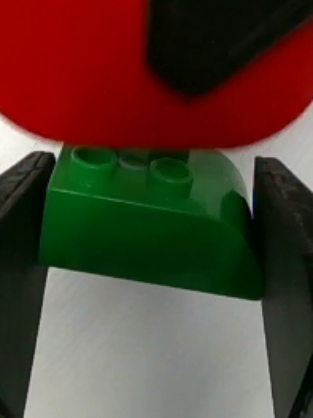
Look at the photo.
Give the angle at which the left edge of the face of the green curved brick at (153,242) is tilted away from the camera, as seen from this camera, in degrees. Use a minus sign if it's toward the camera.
7
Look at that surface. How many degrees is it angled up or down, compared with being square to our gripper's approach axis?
Up by 26 degrees.
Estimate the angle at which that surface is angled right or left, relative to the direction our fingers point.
Left by 3 degrees.
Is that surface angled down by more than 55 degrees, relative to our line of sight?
No.
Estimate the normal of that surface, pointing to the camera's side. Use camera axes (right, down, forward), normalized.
x=-0.09, y=0.57, z=-0.82
